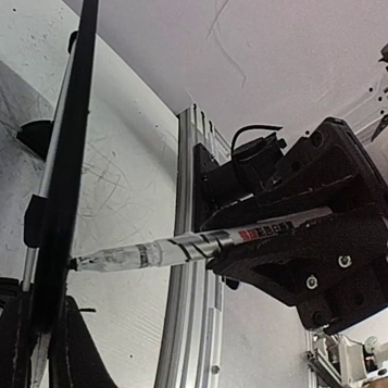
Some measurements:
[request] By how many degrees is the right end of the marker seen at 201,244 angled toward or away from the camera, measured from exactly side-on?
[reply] 30° away from the camera
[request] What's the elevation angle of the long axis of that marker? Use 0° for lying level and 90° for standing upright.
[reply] 37°
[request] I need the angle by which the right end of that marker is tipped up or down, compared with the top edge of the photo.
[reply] 12° up
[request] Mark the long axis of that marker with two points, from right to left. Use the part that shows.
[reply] 330,209 and 71,267
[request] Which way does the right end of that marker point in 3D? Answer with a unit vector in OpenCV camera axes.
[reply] x=0.89, y=-0.13, z=0.44
